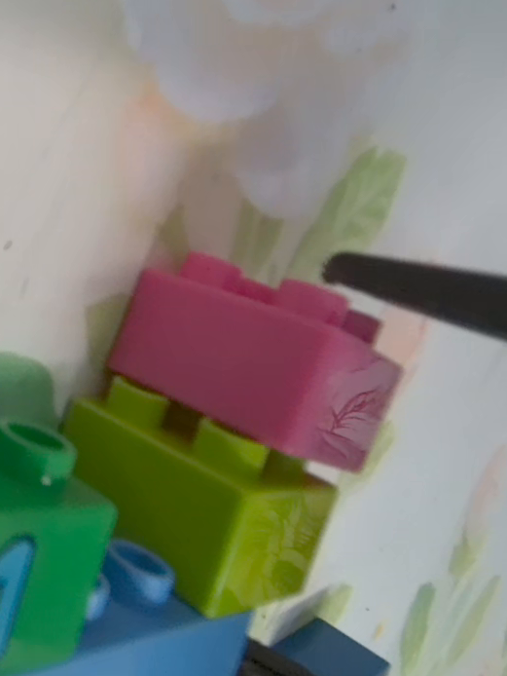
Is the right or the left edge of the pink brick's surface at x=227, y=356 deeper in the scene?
The left edge.
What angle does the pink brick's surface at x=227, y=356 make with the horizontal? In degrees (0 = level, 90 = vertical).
86 degrees.
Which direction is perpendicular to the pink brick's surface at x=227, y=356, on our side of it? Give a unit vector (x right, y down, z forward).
[-0.31, -0.11, -0.94]
